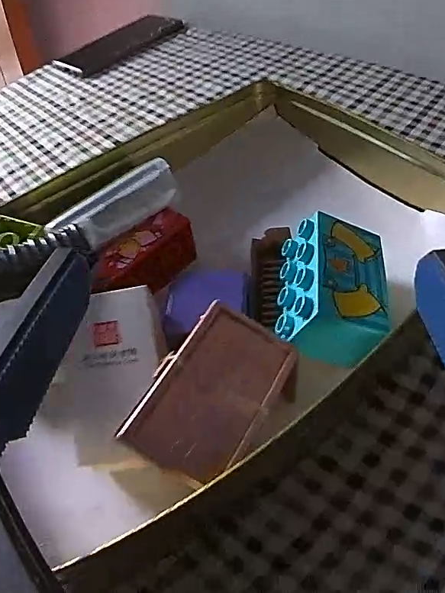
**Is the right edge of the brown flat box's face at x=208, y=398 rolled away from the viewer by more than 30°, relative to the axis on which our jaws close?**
no

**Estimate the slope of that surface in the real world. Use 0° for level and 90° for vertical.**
28°

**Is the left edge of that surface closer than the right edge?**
yes

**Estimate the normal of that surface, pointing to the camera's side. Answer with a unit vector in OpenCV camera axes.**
[0.25, -0.31, -0.92]

